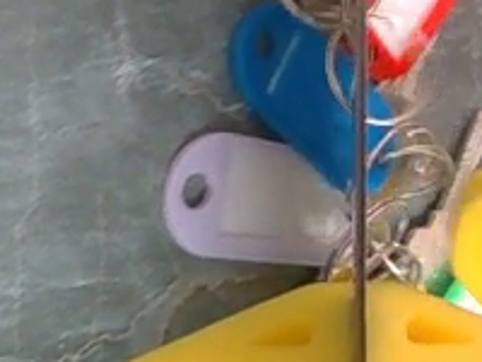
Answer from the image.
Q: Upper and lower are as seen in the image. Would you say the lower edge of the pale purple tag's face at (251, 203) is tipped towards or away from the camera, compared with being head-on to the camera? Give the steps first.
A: Normal (right, down, forward): (0.64, 0.17, -0.75)
Result: Away from the camera
